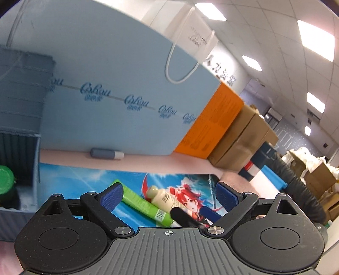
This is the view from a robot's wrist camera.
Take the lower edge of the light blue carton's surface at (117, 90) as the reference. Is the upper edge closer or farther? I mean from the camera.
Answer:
closer
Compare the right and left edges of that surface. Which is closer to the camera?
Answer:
left
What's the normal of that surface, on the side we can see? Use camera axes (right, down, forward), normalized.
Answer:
x=0.53, y=0.61, z=-0.59
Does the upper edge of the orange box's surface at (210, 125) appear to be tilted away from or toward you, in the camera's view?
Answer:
toward
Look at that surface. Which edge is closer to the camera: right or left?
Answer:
left
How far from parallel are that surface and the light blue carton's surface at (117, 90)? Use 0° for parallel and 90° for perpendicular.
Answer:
13°
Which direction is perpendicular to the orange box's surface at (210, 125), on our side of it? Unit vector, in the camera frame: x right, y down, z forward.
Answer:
x=0.39, y=0.54, z=-0.74
